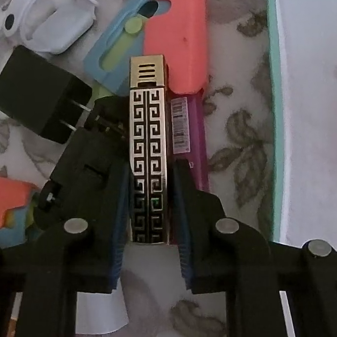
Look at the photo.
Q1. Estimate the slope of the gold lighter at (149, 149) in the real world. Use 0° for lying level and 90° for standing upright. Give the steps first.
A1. Ends: upper (147, 55); lower (151, 243)
Axis, lower to upper (right, down, forward): [-0.04, -1.00, 0.08]
Up: [-0.30, -0.13, -0.94]
Result: 3 degrees

